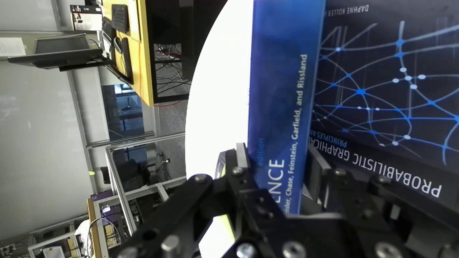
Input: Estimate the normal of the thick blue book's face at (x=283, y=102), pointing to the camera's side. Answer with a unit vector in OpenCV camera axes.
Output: [-0.05, 0.28, -0.96]
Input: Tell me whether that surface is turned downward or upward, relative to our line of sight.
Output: Down
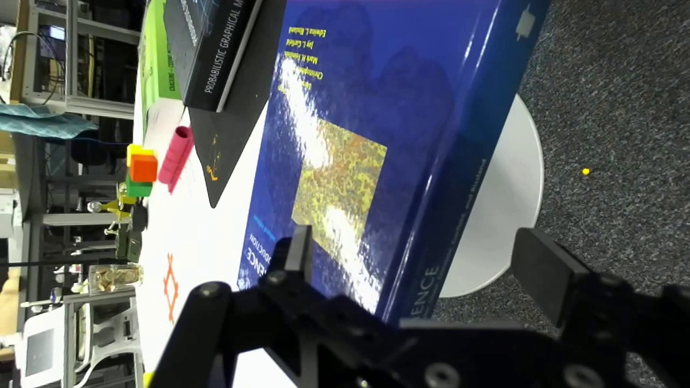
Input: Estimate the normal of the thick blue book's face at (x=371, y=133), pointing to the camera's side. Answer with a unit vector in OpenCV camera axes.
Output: [-0.78, -0.02, -0.63]
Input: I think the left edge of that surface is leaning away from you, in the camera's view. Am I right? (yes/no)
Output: Yes
